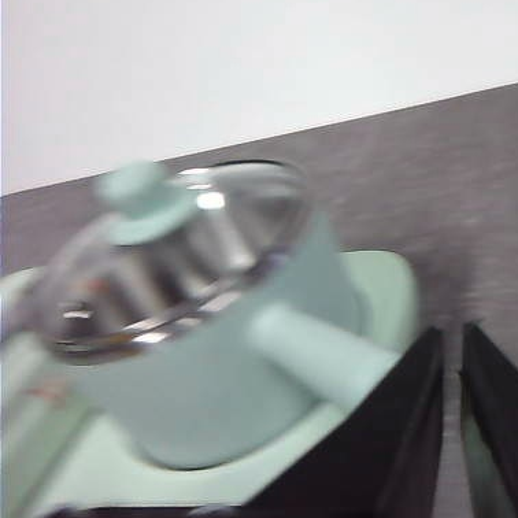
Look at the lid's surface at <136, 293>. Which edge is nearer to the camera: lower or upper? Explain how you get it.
Normal (right, down, forward): x=-0.49, y=-0.70, z=-0.52
Result: Lower
